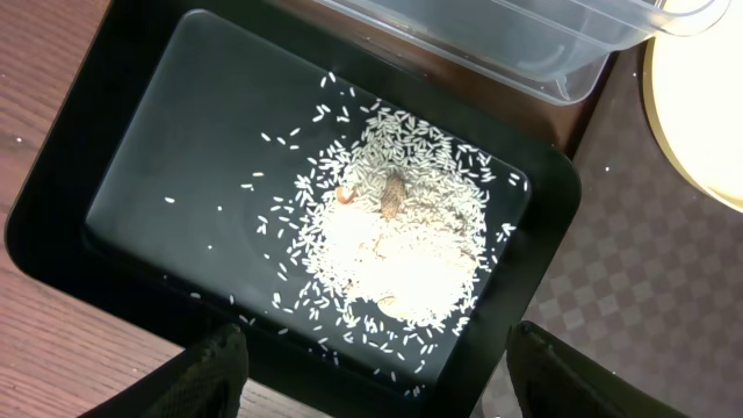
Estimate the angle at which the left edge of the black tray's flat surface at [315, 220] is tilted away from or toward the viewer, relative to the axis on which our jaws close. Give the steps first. Normal (right, down, forward): (0.02, 0.04, -1.00)
Line between the fingertips: (1.00, 0.01, -0.01)
Result: toward by 1 degree
